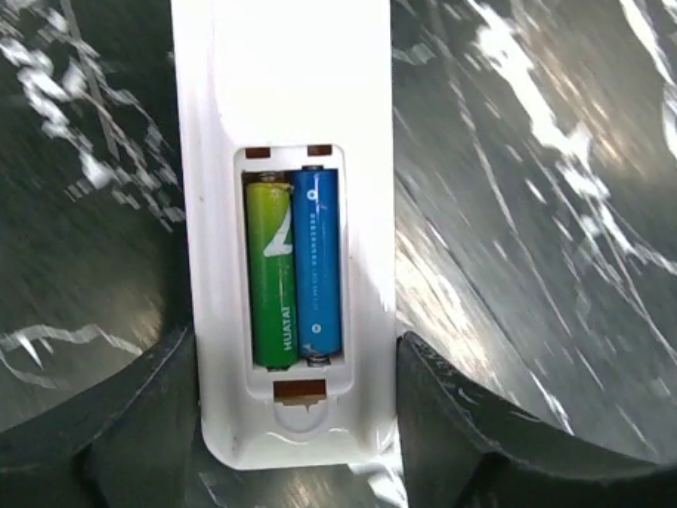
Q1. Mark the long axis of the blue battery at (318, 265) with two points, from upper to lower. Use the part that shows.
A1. (314, 168) and (322, 362)

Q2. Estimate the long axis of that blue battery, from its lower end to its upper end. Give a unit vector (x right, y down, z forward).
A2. x=-0.04, y=-0.99, z=-0.13

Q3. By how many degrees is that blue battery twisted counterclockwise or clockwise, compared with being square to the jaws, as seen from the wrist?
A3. 4° CCW

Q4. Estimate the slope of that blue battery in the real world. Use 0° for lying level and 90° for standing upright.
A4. 0°

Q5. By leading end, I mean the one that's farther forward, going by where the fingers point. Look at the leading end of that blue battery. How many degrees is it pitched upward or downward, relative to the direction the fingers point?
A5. 49° up

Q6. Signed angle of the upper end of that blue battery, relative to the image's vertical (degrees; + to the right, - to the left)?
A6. -2

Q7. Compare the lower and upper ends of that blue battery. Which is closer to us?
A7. Upper

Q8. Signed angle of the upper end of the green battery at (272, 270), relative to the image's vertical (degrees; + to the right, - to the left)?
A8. -3

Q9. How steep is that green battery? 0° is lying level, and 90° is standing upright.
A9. 0°

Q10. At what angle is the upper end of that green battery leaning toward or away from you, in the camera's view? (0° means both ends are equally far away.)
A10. 9° toward

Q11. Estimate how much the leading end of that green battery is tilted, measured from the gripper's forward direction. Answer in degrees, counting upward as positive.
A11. 49

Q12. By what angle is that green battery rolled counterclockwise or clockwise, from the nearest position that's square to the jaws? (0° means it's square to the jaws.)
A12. 4° CCW

